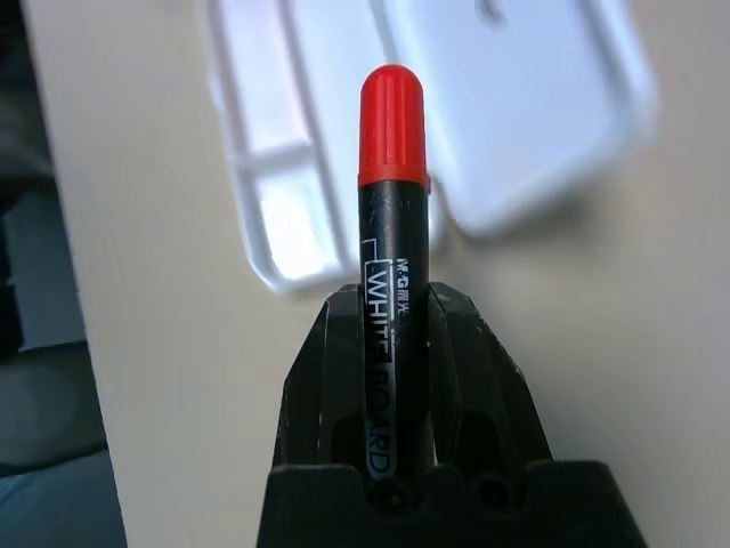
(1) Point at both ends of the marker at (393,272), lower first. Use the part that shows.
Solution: (400,479) and (386,65)
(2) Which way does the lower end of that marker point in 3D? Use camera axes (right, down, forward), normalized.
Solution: (0.03, 0.99, -0.10)
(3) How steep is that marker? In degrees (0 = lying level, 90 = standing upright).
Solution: 4 degrees
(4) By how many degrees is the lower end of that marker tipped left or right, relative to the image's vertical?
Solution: right by 2 degrees
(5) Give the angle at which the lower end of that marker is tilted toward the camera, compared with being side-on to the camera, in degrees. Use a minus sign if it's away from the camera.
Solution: 7
